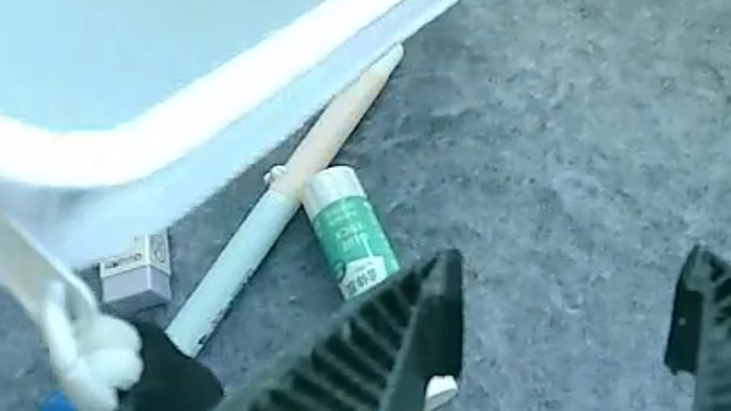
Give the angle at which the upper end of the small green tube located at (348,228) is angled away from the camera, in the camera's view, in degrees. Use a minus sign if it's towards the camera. 25
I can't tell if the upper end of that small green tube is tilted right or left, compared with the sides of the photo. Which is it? Left
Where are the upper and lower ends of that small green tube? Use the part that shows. (319,171) and (376,285)
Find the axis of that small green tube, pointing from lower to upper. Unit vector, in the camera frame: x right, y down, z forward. x=-0.41, y=-0.80, z=0.43
